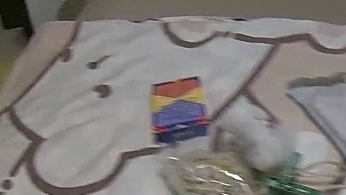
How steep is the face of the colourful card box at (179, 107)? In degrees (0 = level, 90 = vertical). 4°
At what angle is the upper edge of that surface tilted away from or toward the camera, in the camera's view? 49° away from the camera
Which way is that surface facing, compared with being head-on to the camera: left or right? left
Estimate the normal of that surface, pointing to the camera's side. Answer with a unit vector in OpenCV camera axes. [-0.18, -0.76, -0.62]
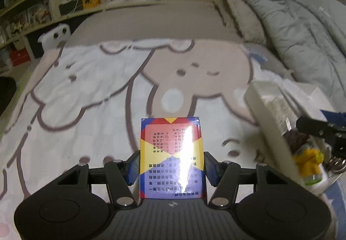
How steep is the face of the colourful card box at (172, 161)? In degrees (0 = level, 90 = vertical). 13°
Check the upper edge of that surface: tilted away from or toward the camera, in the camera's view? away from the camera
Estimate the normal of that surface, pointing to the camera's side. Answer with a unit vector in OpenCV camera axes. [-0.04, -0.45, -0.89]
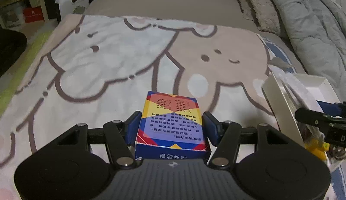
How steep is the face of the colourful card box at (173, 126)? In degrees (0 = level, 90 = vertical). 19°
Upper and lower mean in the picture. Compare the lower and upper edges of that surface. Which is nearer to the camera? the lower edge
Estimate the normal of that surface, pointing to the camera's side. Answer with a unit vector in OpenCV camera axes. [0.15, -0.81, -0.57]
